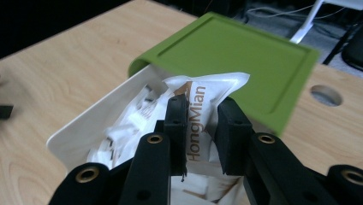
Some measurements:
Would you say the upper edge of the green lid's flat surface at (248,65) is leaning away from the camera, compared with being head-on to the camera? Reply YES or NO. YES
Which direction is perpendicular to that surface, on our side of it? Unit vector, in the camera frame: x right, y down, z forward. [0.00, -0.66, -0.75]
